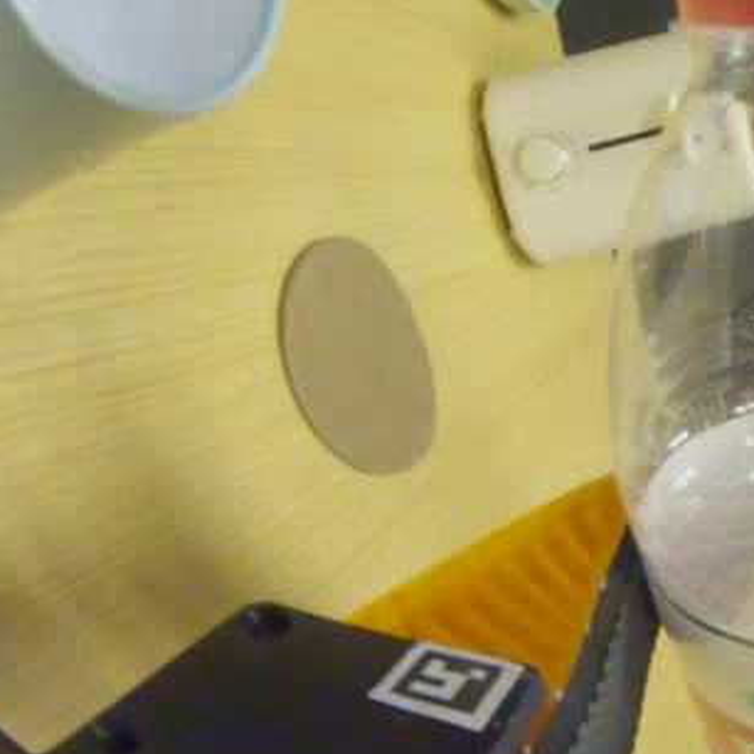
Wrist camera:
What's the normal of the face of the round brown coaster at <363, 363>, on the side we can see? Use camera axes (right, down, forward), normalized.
(0.79, -0.17, -0.59)
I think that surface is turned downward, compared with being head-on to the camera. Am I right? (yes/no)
no
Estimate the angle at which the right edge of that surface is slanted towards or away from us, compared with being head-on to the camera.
away by 53 deg
